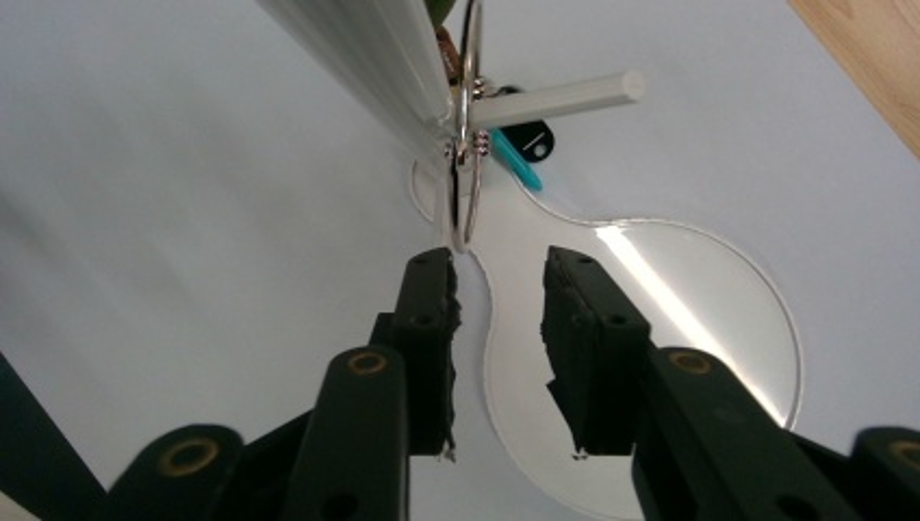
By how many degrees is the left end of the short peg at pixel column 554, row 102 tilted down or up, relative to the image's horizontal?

10° down

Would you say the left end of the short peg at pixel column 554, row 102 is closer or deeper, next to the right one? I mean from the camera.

Deeper

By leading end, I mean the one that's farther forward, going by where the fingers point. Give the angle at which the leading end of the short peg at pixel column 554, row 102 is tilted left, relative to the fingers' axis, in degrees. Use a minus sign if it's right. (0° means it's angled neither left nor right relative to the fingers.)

54

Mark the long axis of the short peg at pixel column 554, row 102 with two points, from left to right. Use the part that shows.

column 469, row 117 and column 645, row 85

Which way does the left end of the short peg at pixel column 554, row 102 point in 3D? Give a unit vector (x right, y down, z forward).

x=-0.81, y=-0.03, z=0.59

